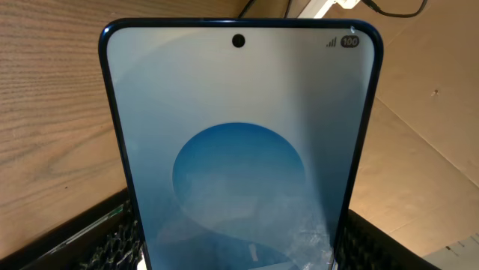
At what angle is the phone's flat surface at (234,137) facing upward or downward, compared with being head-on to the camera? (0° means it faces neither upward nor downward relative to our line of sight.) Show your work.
Normal (right, down, forward): [-0.01, 0.36, -0.93]
Result: 22° down.
